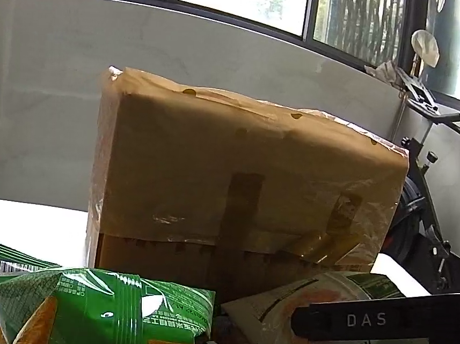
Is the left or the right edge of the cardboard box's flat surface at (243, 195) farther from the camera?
right
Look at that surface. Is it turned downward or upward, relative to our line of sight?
down
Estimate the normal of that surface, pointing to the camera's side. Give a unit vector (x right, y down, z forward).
(0.30, 0.30, -0.90)
